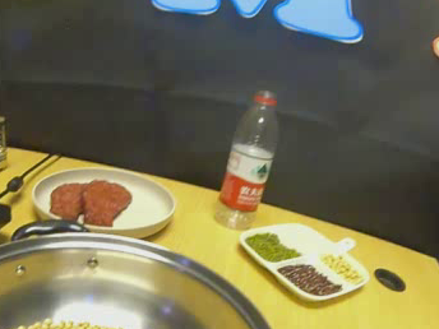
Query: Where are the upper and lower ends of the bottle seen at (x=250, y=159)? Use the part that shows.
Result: (x=265, y=91) and (x=231, y=227)
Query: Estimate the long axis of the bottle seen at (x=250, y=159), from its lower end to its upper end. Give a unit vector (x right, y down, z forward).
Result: (0.23, -0.96, -0.14)
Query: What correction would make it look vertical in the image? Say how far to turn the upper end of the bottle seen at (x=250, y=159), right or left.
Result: Turn it 14° left
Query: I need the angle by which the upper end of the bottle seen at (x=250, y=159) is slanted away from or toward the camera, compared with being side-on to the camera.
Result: 6° toward
